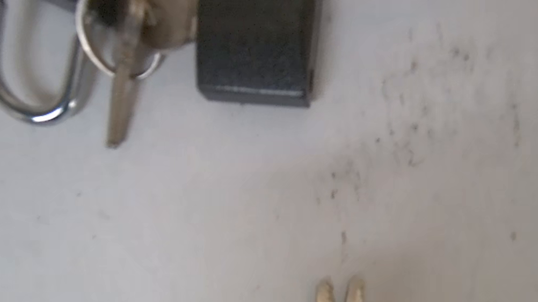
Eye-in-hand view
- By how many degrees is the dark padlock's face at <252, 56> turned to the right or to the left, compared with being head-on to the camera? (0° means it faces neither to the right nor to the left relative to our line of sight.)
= 21 degrees to the left.
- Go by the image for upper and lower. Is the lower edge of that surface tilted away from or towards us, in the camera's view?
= Towards us.
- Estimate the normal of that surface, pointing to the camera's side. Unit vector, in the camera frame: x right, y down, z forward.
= [-0.31, -0.14, -0.94]
